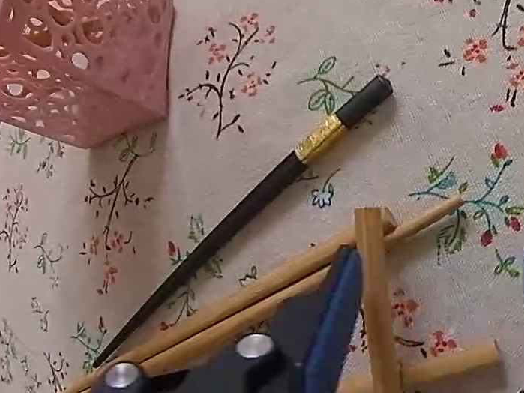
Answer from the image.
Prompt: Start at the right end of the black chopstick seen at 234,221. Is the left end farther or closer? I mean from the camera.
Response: Farther.

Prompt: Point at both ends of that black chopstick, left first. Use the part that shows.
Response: 94,368 and 387,80

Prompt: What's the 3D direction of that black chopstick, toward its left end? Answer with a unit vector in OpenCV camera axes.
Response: [-0.68, 0.64, 0.36]

